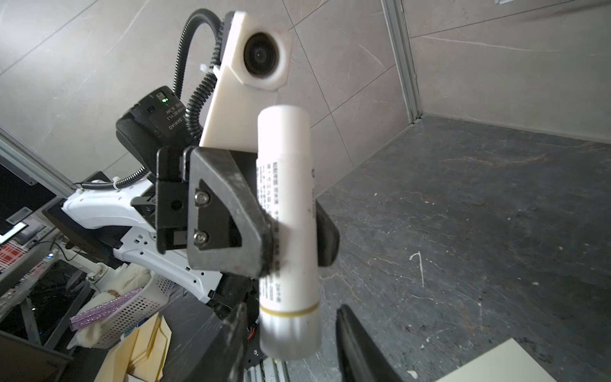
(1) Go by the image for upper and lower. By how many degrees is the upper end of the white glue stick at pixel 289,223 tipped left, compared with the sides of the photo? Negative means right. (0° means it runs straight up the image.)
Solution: 2
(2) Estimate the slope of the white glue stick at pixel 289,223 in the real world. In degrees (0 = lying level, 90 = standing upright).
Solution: 44 degrees
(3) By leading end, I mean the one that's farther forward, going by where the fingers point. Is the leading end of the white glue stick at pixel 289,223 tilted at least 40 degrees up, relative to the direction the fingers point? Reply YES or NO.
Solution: YES
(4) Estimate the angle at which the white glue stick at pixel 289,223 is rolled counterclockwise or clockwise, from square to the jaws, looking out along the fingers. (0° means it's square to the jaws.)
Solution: Counterclockwise by 3 degrees
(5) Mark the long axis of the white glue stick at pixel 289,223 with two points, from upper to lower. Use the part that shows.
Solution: 284,105 and 295,359
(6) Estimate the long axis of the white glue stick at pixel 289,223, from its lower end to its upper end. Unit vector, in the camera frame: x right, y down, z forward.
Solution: (-0.05, -1.00, 0.06)
